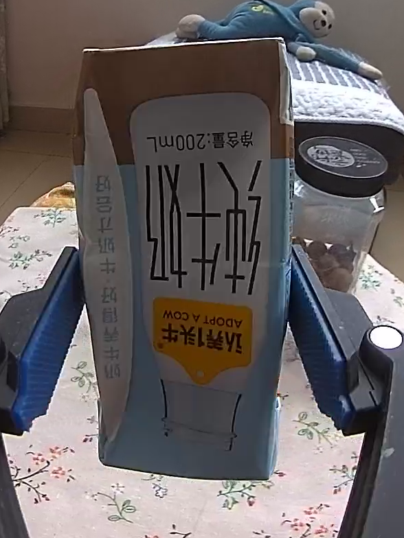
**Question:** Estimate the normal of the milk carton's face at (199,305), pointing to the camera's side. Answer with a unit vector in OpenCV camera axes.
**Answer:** (-0.16, 0.23, -0.96)

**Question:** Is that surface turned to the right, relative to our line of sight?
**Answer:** nope

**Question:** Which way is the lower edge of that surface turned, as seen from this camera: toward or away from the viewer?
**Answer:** away

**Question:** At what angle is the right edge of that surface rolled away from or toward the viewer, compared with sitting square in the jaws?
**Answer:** toward by 12°

